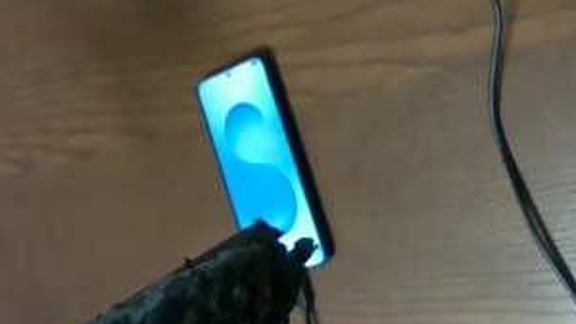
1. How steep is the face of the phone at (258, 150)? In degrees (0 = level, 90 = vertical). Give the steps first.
Normal (right, down, forward): x=-0.70, y=0.22, z=-0.68
Up: x=-0.69, y=0.21, z=-0.70
Result: 1°
